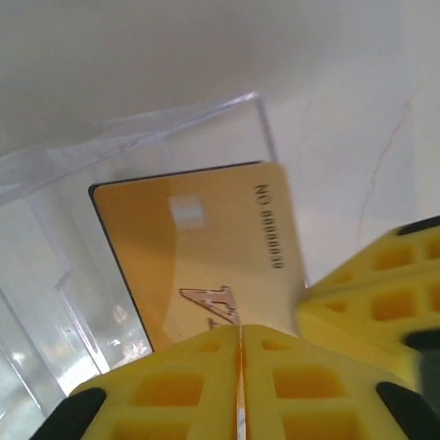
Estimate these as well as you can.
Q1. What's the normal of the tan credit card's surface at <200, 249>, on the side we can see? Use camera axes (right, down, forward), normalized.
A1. x=-0.28, y=0.50, z=-0.82

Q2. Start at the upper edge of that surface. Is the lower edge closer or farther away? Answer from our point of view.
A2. Farther away

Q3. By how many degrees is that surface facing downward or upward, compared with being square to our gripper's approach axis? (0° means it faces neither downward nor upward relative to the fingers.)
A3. 2 degrees down

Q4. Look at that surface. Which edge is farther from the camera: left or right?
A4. Left

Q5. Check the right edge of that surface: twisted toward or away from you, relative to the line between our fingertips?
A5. Toward

